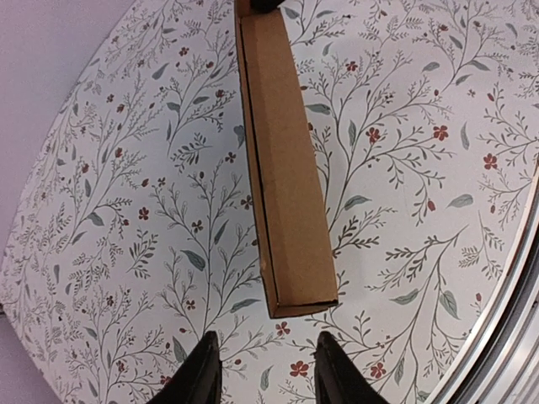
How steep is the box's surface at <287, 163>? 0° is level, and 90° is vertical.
11°.

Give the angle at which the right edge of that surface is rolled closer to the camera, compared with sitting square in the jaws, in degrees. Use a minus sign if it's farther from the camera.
4

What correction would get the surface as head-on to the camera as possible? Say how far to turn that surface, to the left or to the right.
Turn it right by 1°.

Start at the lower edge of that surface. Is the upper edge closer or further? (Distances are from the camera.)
Further.

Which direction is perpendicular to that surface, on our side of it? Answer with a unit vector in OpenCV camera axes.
x=-0.07, y=-0.22, z=-0.97

